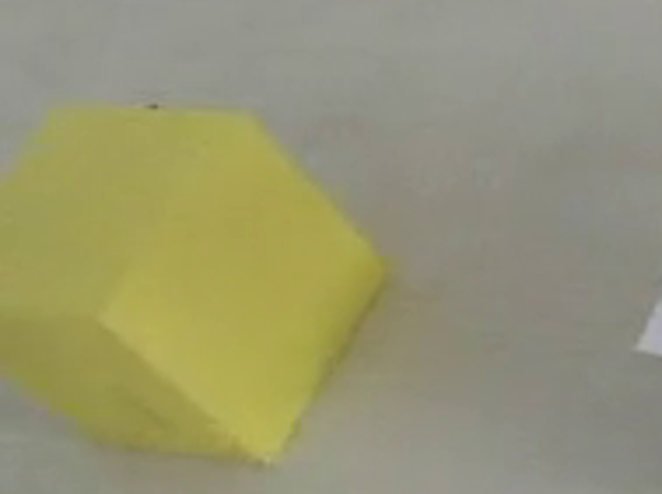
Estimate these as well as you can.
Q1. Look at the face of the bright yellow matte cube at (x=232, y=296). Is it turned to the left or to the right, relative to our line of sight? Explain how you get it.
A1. Normal (right, down, forward): (0.71, 0.02, -0.71)
Result: right

